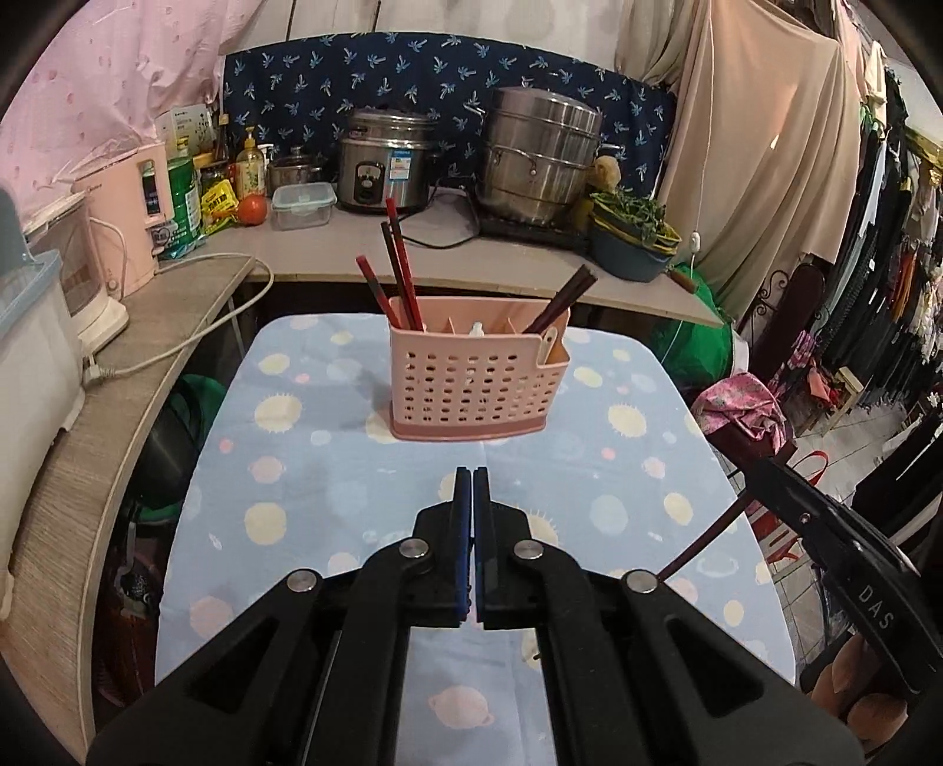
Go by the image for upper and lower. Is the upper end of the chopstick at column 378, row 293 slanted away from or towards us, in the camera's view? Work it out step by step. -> Ends: upper column 359, row 256; lower column 398, row 330
Axis, lower to upper (right, down, forward): x=-0.17, y=-0.49, z=-0.85
Result: Towards.
